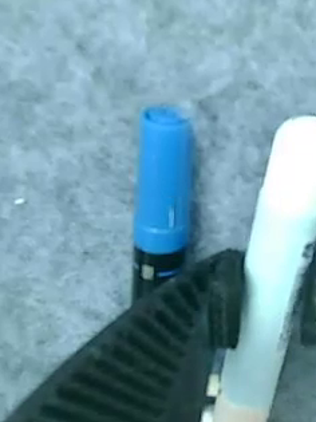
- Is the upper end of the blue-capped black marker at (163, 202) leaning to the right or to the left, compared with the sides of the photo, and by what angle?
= 4 degrees right
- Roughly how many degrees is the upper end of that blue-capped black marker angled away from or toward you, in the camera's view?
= 28 degrees toward
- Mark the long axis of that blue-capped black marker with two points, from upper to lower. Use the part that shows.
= (170, 107) and (155, 299)
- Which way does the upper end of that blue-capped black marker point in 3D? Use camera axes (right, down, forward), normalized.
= x=0.05, y=-0.88, z=-0.47
